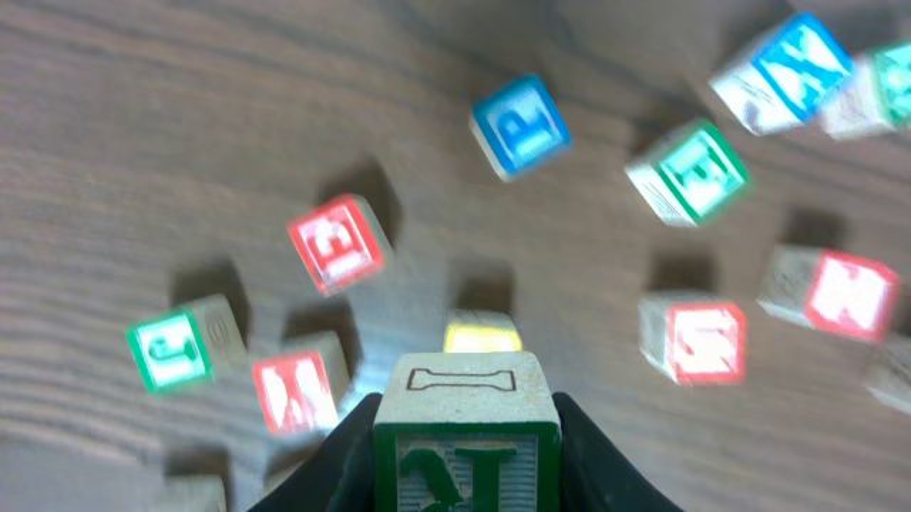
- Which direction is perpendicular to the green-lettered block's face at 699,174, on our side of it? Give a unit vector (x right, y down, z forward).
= (-0.01, 0.10, -0.99)
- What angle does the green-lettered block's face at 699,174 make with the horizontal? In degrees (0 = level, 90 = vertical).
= 1 degree.
